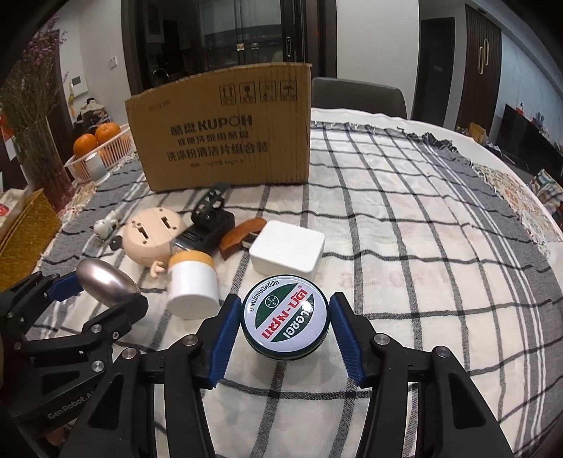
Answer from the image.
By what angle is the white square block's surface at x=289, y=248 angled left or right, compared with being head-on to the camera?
left by 1 degree
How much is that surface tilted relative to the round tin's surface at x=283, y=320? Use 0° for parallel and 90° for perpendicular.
2 degrees
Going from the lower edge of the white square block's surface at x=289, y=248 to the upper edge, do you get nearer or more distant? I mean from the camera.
more distant
